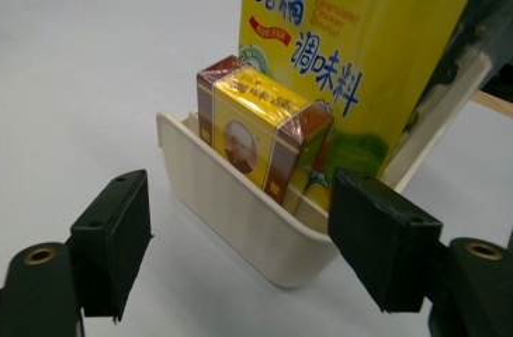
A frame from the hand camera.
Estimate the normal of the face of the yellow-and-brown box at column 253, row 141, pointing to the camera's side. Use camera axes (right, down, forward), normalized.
x=-0.63, y=0.47, z=-0.61

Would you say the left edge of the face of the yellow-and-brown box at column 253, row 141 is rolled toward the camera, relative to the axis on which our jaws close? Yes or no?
no

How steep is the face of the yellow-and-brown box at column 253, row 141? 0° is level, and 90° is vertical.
87°

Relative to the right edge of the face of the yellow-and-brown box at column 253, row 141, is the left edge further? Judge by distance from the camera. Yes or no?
yes

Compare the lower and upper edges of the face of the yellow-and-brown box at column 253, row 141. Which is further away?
lower

